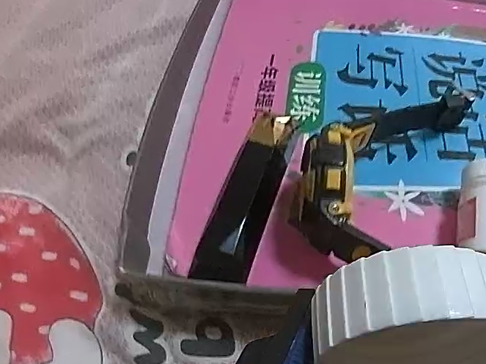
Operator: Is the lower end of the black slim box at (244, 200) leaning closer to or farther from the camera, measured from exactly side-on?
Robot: Closer to the camera
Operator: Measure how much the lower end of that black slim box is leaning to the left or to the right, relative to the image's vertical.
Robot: 21 degrees to the left
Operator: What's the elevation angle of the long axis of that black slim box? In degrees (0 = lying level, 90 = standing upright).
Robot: 0 degrees
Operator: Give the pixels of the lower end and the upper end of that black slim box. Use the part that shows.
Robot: (213, 287) and (280, 113)
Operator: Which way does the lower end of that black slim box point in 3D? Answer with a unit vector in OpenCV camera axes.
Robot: [-0.35, 0.83, -0.43]
